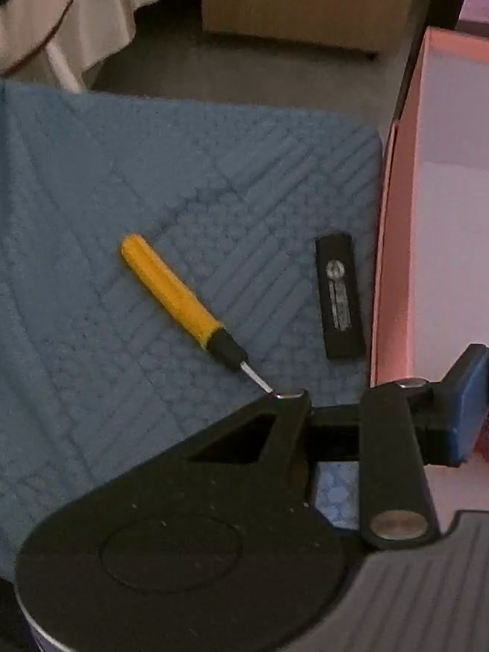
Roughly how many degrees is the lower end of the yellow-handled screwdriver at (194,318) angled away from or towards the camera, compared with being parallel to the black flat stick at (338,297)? 1° towards.
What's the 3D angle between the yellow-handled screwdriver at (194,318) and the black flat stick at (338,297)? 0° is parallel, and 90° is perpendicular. 42°.
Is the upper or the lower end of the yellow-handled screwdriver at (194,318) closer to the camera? Lower.
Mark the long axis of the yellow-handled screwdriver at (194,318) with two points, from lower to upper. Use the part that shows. (271,393) and (124,238)
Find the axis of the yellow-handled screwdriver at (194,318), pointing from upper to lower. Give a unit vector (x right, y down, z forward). [0.70, 0.63, -0.34]
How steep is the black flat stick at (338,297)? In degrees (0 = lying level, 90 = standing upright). 2°.
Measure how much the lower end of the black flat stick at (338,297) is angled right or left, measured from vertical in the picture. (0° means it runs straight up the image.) 8° right.
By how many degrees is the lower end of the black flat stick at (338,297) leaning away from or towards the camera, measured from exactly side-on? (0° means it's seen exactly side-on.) 25° towards.
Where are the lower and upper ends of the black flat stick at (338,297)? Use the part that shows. (348,361) and (331,233)
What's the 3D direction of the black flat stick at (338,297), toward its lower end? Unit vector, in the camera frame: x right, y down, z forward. [0.05, 0.92, -0.38]
